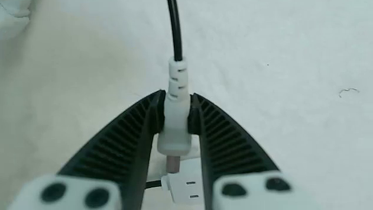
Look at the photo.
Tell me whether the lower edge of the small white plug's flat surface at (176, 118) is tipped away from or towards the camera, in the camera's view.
away
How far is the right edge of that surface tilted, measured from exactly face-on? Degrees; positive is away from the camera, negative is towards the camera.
-4
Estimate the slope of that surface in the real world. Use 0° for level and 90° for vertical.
3 degrees
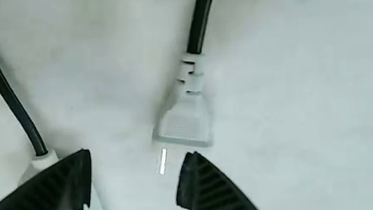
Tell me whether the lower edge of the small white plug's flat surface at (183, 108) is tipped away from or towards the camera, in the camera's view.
away
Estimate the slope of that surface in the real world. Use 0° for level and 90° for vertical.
0 degrees
